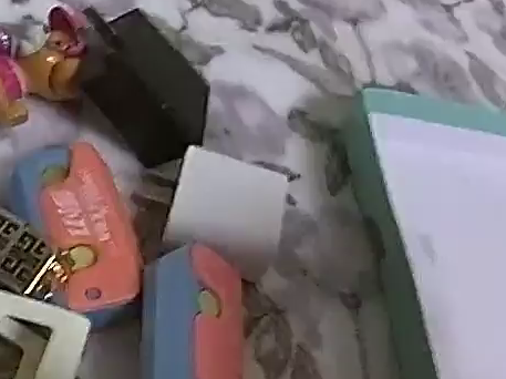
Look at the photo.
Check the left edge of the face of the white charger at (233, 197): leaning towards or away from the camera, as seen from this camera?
towards the camera

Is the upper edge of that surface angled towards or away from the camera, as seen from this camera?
away from the camera

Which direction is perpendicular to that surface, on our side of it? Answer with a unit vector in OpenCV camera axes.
x=0.30, y=-0.62, z=-0.72

